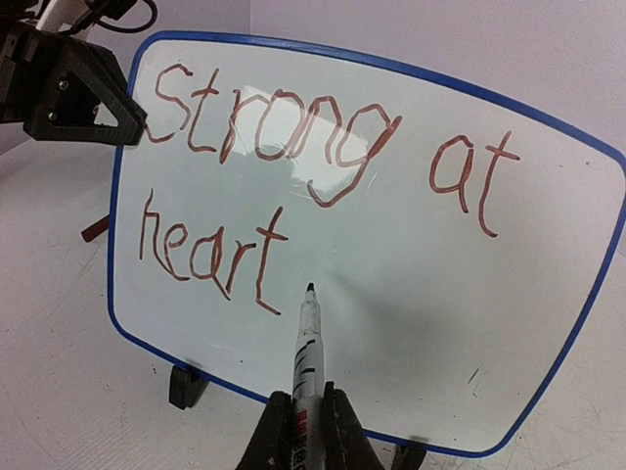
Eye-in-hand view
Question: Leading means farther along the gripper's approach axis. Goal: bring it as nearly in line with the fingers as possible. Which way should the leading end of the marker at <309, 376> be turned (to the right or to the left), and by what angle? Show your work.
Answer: Ends: upper <310, 283>; lower <307, 469>
Axis, lower to upper (right, down, forward): [0.00, -0.35, 0.94]
Fingers: [-0.02, -0.44, 0.90]
Result: turn it left by 1 degree

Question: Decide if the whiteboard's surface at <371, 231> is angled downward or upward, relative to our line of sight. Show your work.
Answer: Normal (right, down, forward): [-0.21, 0.22, -0.95]
Result: down

